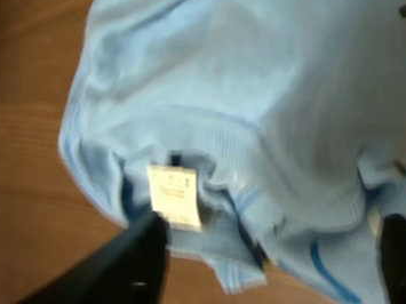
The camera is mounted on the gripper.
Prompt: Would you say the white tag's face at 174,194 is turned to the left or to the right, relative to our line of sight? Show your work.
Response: Normal (right, down, forward): (-0.45, 0.46, -0.77)
Result: To the left

